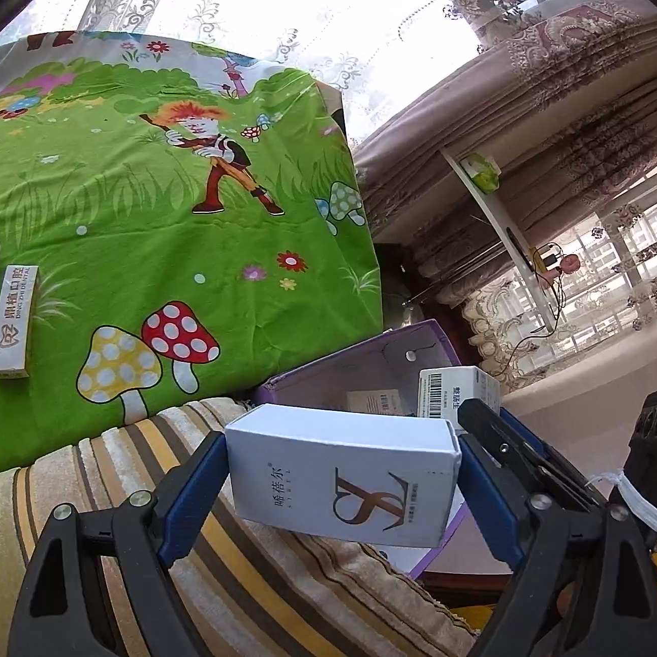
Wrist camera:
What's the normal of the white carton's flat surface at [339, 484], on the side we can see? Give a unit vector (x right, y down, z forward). x=-0.22, y=0.03, z=-0.98
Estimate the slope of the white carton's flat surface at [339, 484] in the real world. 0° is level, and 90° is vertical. 58°
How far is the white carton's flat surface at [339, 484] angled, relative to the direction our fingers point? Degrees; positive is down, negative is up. -10
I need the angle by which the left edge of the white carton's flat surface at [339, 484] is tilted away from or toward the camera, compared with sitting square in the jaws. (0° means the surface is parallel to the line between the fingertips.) 11° away
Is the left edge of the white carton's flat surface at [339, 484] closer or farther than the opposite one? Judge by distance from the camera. farther
